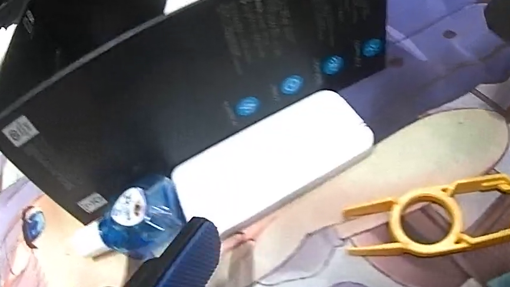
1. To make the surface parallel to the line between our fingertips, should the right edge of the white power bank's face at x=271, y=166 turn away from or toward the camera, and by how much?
Turn it 1° toward the camera
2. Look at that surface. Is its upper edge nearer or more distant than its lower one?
More distant
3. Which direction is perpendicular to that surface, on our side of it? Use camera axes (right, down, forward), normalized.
x=-0.23, y=-0.55, z=-0.80
